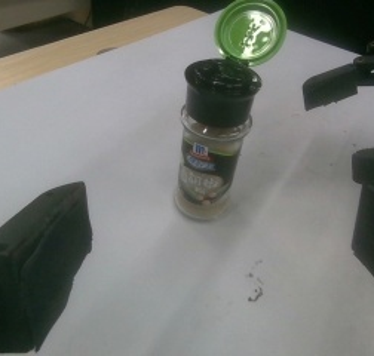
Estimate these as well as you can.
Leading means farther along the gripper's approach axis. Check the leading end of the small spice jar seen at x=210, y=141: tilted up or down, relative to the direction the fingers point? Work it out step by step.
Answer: Ends: lower x=196, y=218; upper x=225, y=59
Axis, upper to lower (right, down, forward): x=-0.10, y=0.72, z=0.69
Fingers: x=0.01, y=-0.32, z=0.95
Result: down
